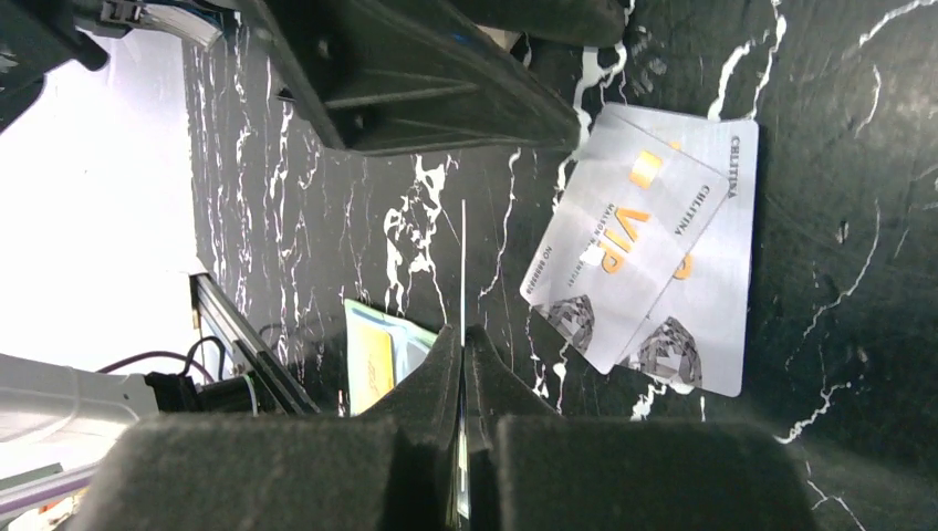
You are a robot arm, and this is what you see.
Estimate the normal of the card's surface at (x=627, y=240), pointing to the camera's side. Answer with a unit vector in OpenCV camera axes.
[-0.77, 0.11, -0.62]
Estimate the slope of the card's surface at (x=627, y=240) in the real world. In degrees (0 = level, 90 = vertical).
2 deg
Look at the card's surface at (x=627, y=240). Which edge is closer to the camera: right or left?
right
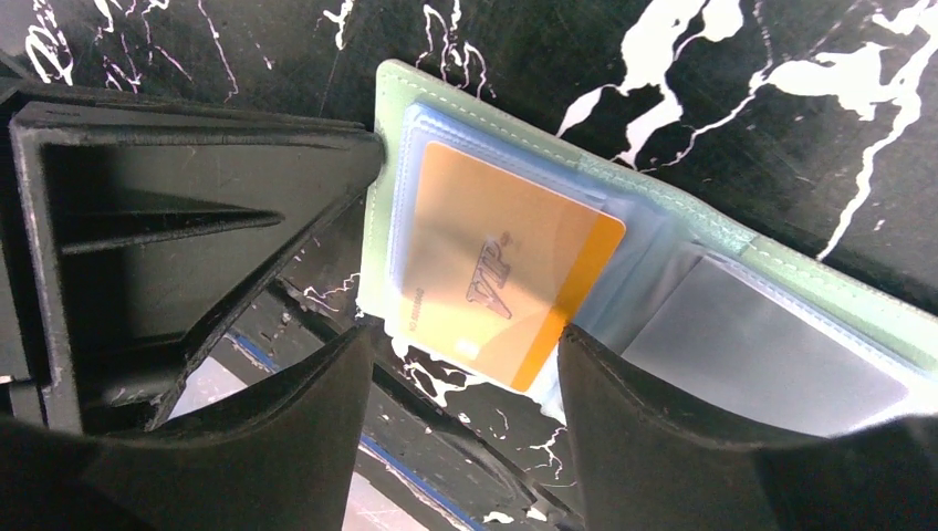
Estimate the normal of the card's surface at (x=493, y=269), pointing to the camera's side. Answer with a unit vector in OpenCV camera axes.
[-0.39, 0.58, -0.72]
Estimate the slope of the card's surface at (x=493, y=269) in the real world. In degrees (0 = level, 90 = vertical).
5 deg
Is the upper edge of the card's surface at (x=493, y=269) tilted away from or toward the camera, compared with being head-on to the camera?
toward
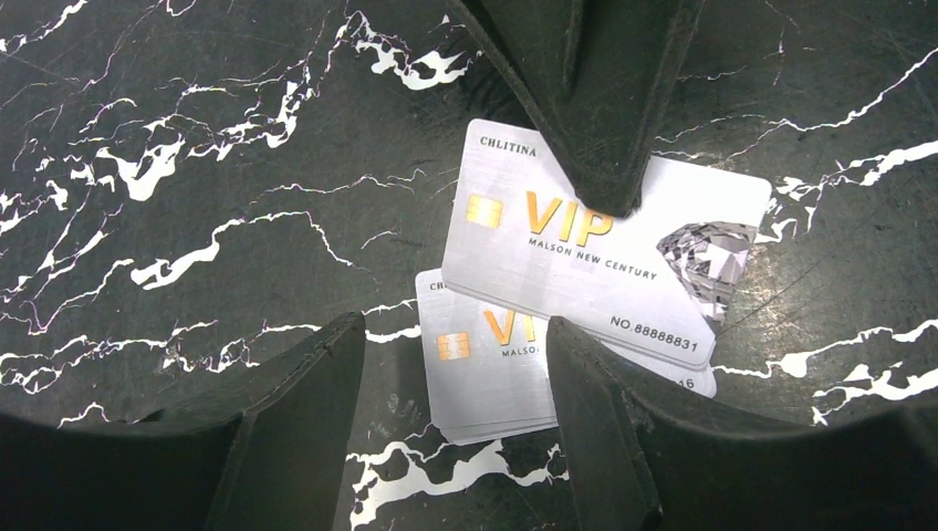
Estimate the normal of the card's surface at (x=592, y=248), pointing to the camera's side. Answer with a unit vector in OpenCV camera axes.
[-0.30, 0.09, -0.95]
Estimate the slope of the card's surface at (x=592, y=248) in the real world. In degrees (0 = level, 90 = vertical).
15 deg
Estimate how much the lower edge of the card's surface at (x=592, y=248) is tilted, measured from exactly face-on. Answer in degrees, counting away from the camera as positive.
3
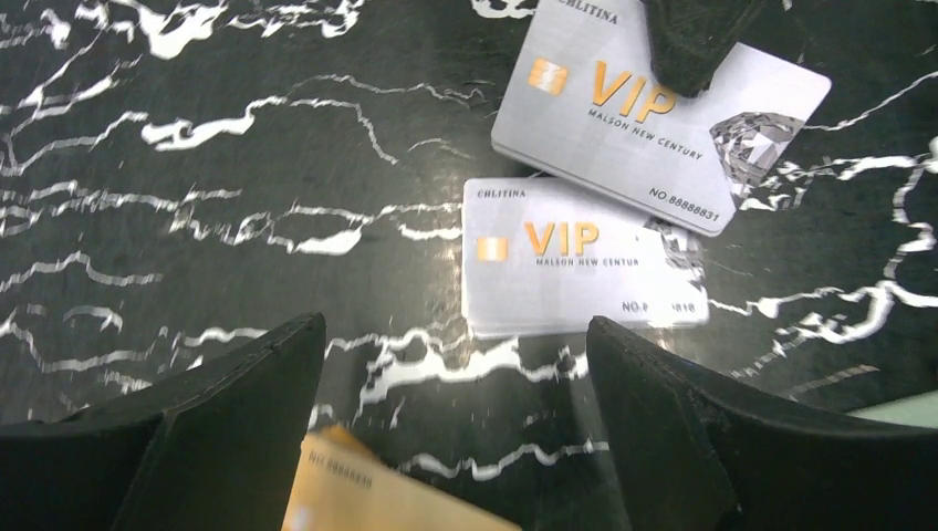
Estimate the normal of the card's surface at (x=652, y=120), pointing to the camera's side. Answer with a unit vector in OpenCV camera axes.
[-0.20, 0.51, -0.83]
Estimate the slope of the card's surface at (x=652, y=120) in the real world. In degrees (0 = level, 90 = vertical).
42 deg
